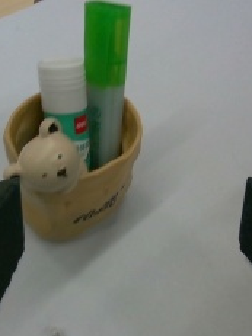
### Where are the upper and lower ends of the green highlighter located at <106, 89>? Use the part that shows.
<108, 1> and <105, 168>

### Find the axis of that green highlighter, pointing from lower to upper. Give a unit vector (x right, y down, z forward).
(0.05, -0.83, -0.55)

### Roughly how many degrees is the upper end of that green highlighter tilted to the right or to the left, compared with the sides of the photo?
1 deg right

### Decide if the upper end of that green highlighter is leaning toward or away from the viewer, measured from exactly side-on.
Toward

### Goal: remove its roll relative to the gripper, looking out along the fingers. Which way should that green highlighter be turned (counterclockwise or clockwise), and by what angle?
Turn it 1 deg CCW

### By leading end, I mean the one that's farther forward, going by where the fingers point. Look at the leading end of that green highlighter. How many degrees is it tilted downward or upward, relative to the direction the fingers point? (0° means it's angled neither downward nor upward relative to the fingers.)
74 deg down

